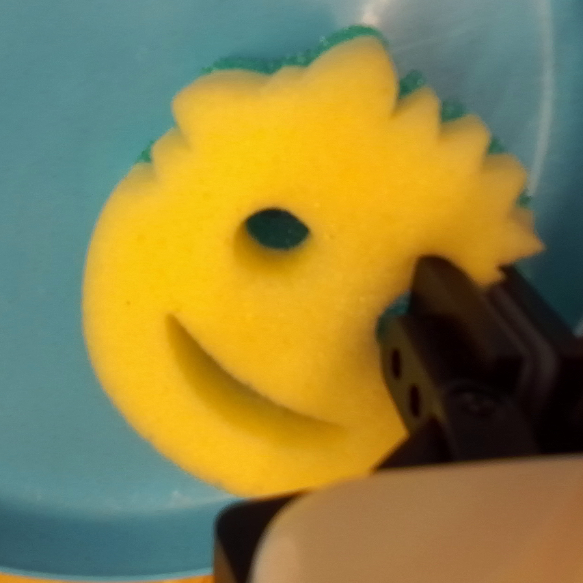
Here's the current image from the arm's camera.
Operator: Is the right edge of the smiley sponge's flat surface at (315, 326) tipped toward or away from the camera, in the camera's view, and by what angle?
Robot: Away by 8°
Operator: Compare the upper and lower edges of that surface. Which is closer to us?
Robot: Upper
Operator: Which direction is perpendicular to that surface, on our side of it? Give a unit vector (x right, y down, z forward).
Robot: [0.10, 0.39, -0.92]
